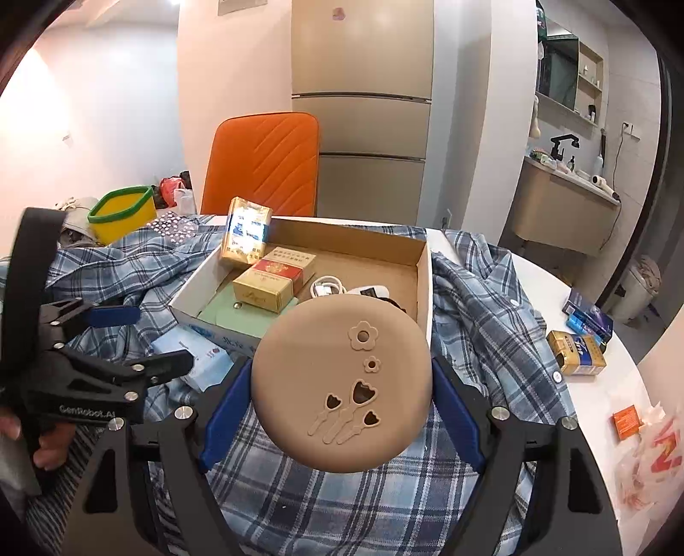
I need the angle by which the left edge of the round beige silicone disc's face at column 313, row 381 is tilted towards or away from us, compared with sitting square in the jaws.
Away from us by 3 degrees
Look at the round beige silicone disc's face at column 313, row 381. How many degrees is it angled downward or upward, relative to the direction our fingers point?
Upward by 39 degrees
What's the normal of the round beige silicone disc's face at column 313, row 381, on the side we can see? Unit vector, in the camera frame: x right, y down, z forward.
[-0.05, -0.44, -0.89]
